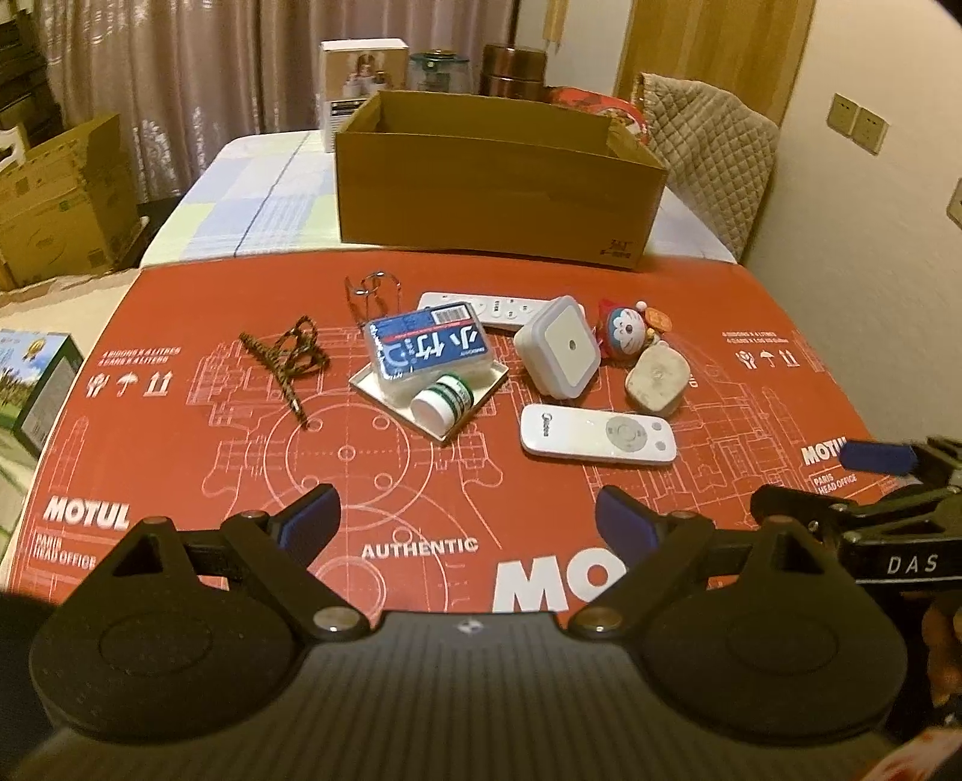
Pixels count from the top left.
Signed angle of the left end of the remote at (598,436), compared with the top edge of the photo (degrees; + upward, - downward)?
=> 4
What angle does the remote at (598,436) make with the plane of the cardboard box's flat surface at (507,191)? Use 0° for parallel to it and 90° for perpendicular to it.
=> 4 deg
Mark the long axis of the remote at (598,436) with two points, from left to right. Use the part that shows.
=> (519,429) and (678,442)
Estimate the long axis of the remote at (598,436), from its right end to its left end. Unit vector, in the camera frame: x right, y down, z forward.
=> [-0.99, -0.10, -0.03]
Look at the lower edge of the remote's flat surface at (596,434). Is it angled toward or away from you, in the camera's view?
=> toward
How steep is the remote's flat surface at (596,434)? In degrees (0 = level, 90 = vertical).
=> 4 deg
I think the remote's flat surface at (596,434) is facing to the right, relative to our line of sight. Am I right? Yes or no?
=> yes
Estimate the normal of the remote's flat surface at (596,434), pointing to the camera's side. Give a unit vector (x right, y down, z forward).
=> [0.09, -0.61, -0.79]
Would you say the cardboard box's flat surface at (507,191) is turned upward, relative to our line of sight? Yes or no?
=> no
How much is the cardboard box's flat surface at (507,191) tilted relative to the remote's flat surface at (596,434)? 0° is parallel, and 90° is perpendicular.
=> 88 deg
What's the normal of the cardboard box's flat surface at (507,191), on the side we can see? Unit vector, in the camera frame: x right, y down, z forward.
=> [0.01, 0.77, -0.64]
